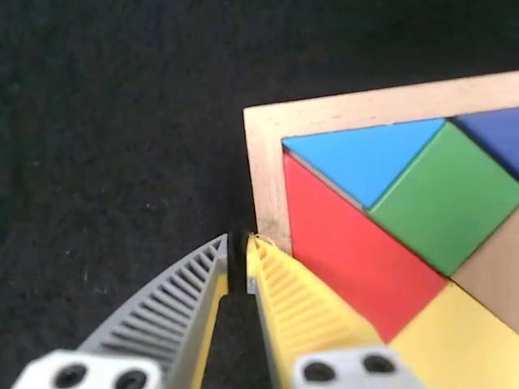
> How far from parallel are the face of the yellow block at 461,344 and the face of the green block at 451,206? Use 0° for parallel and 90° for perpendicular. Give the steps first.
Normal (right, down, forward): (0.04, 0.22, -0.97)
Other normal: (-0.02, 0.11, -0.99)
Result: 7 degrees.
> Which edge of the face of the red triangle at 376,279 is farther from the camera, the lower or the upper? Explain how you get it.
Normal (right, down, forward): (0.00, 0.23, -0.97)
Result: Lower.
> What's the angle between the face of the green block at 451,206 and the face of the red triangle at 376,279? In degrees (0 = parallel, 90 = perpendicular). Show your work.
Normal (right, down, forward): (-0.02, 0.11, -0.99)
Other normal: (0.00, 0.23, -0.97)
Result: 7 degrees.
